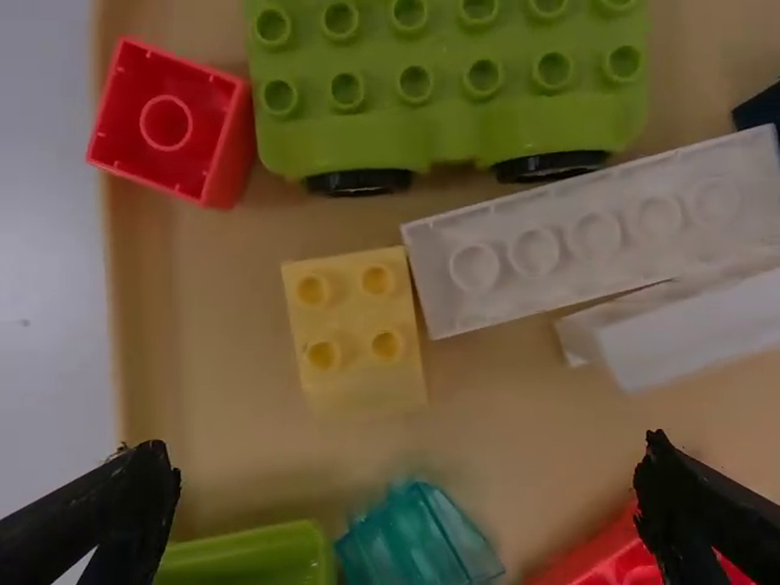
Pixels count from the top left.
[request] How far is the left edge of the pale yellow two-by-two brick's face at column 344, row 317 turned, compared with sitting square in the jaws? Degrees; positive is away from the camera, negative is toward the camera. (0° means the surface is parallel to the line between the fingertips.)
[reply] 2
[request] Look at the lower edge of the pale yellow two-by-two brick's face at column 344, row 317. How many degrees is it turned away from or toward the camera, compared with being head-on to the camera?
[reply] 3 degrees away
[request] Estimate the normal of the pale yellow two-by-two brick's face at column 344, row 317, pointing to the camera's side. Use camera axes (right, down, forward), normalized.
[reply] [-0.06, 0.00, -1.00]
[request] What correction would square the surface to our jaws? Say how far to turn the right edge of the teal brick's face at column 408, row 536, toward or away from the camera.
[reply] Turn it 1 degree toward the camera
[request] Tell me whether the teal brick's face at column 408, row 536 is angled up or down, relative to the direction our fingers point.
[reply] Up
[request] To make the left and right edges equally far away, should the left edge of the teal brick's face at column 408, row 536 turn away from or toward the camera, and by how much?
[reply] Turn it 2 degrees away from the camera
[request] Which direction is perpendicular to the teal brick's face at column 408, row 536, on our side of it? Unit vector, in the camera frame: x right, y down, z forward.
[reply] [-0.01, -0.34, -0.94]
